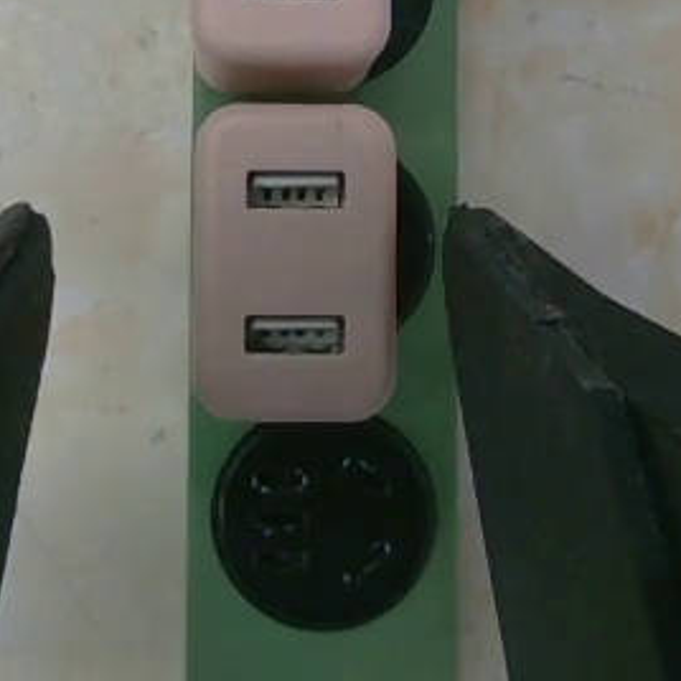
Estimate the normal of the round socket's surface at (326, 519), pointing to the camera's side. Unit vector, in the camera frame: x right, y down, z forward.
(0.11, 0.31, -0.94)

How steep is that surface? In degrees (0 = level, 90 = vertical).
10°

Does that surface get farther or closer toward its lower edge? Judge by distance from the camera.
farther

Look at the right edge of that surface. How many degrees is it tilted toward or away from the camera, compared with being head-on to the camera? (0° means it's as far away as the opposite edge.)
6° away from the camera

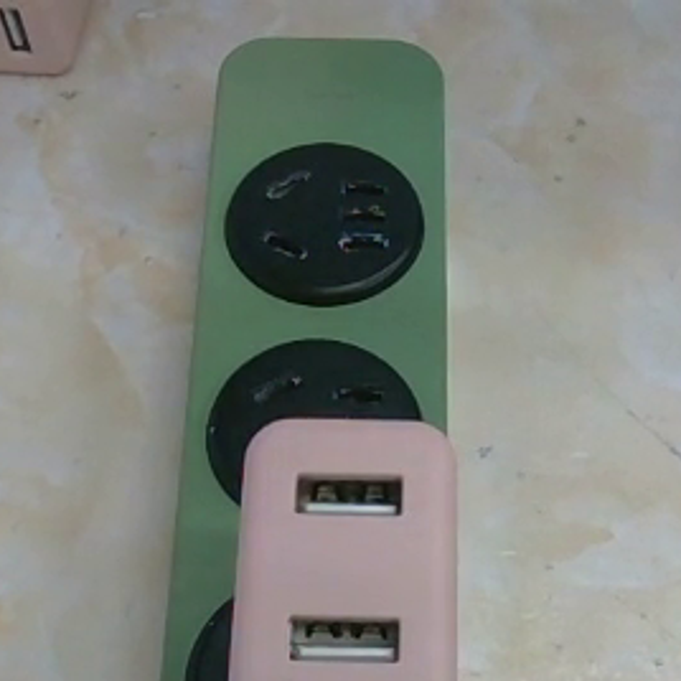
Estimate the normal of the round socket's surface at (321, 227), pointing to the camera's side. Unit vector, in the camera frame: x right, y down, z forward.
(-0.01, -0.61, -0.79)

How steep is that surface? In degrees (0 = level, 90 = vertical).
2°

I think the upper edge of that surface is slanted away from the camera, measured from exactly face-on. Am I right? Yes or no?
yes

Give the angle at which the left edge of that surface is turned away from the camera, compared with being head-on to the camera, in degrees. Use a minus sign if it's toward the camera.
2

